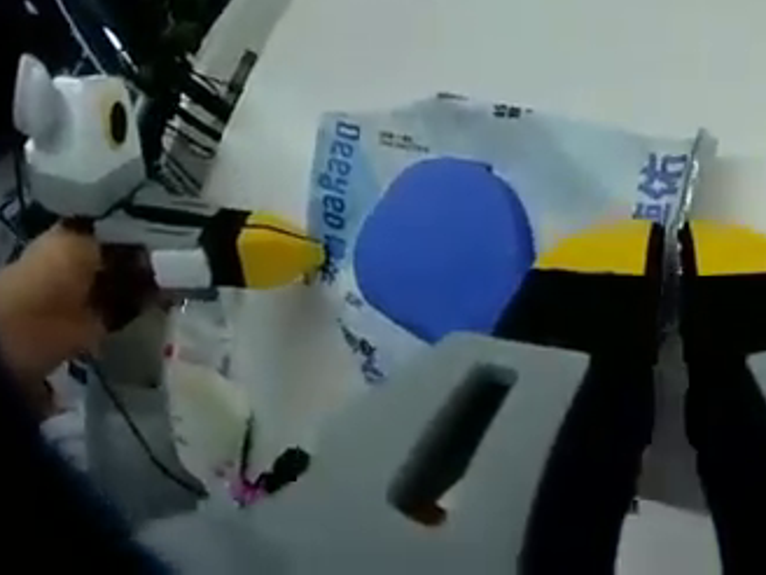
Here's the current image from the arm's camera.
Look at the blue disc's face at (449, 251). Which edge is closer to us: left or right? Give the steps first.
Normal (right, down, forward): x=-0.84, y=-0.17, z=-0.52
Result: right
